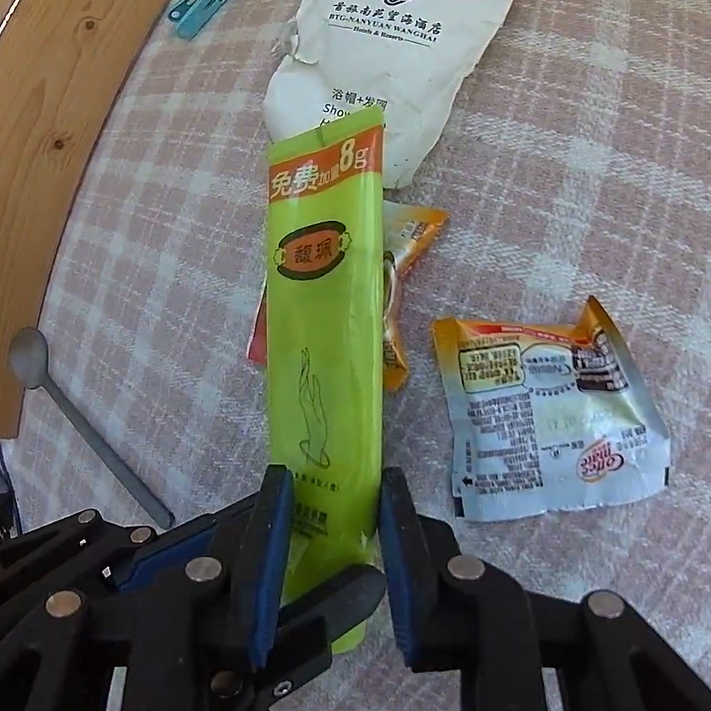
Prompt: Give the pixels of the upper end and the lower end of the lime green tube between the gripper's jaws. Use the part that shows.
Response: column 320, row 107 and column 334, row 598

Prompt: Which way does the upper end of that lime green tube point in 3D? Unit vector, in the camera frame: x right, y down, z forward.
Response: [-0.03, -1.00, 0.06]

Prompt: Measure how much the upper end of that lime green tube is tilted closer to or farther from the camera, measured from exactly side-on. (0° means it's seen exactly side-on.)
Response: 5° farther

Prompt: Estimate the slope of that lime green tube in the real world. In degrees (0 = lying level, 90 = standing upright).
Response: 2°

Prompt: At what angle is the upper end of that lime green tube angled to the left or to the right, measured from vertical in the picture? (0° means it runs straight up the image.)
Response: 2° left

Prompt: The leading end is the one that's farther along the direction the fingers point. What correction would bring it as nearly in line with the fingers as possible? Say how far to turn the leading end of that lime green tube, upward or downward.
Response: turn it 72° down

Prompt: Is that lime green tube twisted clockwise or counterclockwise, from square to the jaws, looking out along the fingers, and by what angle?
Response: 2° CCW

